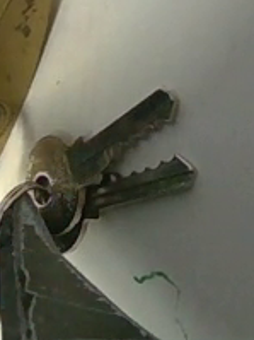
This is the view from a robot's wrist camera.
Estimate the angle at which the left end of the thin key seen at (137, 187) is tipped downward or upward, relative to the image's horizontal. 14 degrees down
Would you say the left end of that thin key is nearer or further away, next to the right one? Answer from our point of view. further away
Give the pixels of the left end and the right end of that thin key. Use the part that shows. (79, 201) and (196, 171)
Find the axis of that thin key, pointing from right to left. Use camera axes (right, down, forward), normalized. x=-0.68, y=0.20, z=0.71
